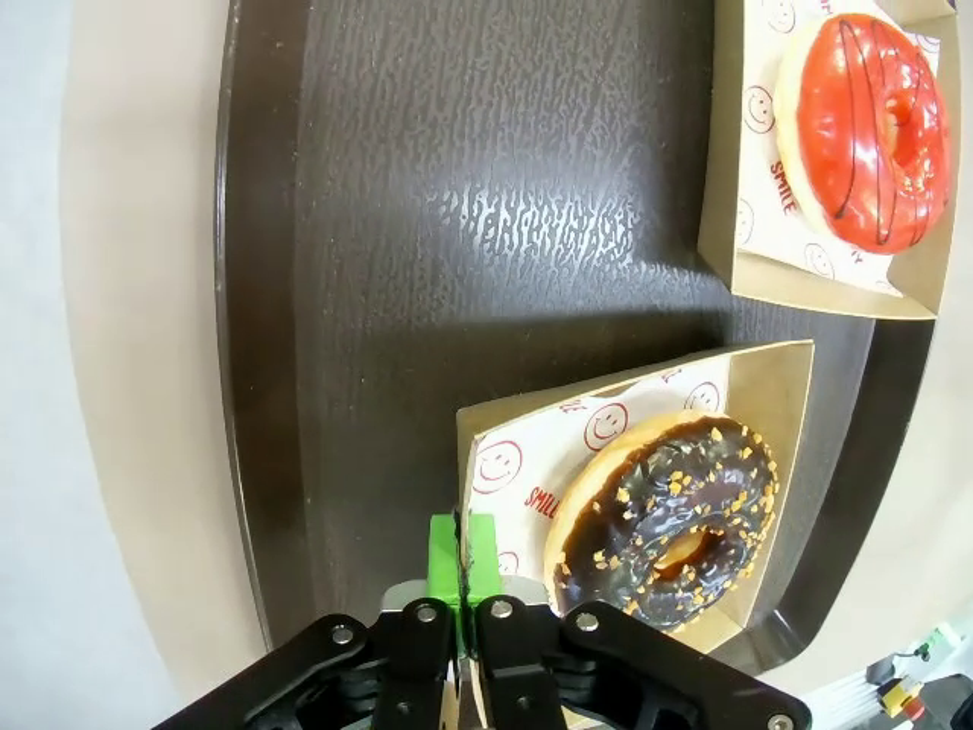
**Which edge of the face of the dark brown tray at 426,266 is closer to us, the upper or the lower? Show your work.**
Normal (right, down, forward): [0.20, 0.32, -0.93]
Result: The upper edge.

